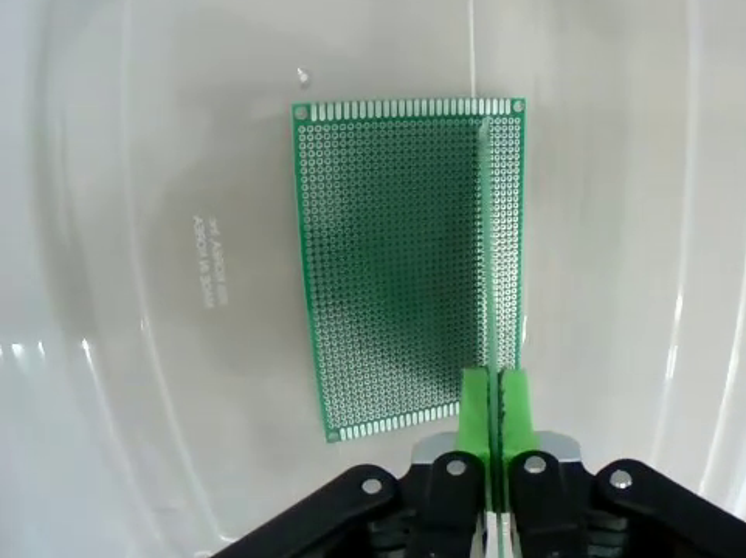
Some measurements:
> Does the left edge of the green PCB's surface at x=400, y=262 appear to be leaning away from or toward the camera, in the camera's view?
Toward the camera.
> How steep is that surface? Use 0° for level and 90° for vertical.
1 degree.
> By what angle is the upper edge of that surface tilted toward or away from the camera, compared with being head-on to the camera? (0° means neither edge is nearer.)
17 degrees toward the camera.
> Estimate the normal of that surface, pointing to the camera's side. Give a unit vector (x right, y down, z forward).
[0.24, 0.31, -0.92]
